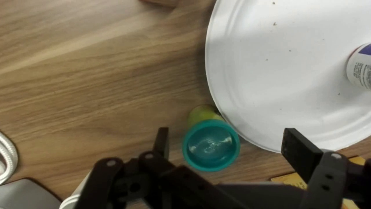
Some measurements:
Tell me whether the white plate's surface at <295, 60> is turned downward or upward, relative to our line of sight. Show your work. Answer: Normal (right, down, forward): [0.03, 0.37, -0.93]
Result: Downward
